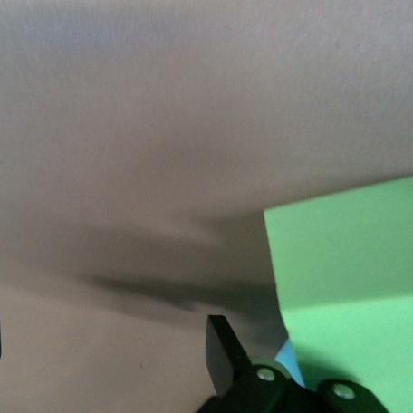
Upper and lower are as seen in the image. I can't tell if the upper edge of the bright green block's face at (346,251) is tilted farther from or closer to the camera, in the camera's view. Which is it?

Farther.

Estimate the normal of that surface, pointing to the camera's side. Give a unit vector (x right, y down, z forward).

x=-0.29, y=-0.81, z=-0.52

